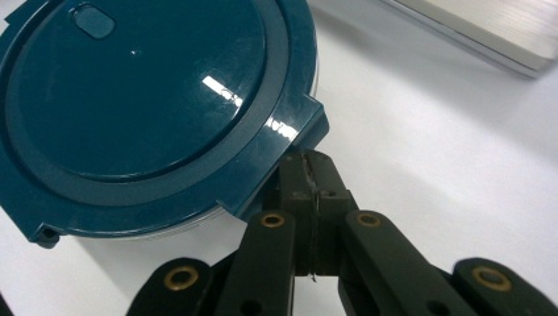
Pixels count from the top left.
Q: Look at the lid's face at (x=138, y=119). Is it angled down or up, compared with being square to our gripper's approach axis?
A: up
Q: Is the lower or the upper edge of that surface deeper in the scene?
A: upper
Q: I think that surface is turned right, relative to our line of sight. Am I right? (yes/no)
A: no
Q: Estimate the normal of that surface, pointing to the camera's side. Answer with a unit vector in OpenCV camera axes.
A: [-0.08, -0.26, -0.96]
